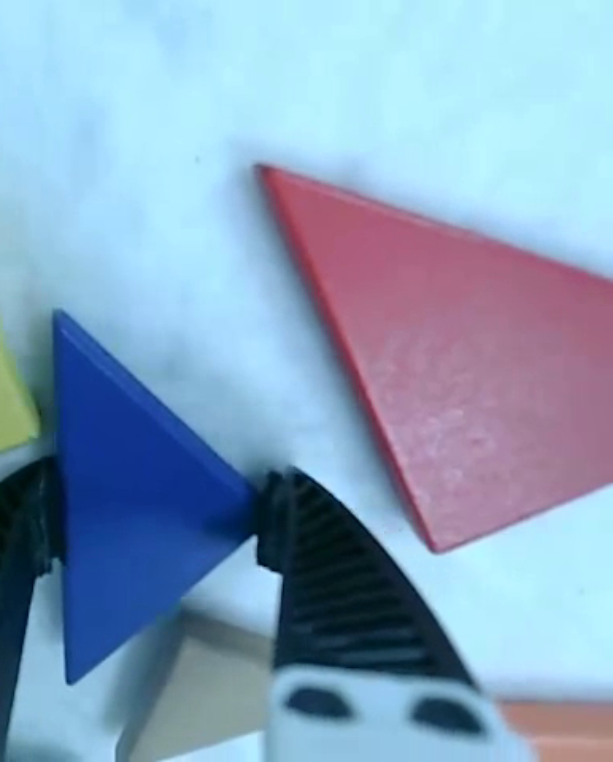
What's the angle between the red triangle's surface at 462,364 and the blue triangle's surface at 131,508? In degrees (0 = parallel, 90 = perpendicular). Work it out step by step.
Normal (right, down, forward): x=0.19, y=0.32, z=-0.93
Other normal: x=0.21, y=0.34, z=-0.92
Result: 1 degree

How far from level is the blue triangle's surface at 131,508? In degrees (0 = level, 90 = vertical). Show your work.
Normal (right, down, forward): x=0.21, y=0.34, z=-0.92
Up: x=0.21, y=0.35, z=-0.91
Result: 1 degree

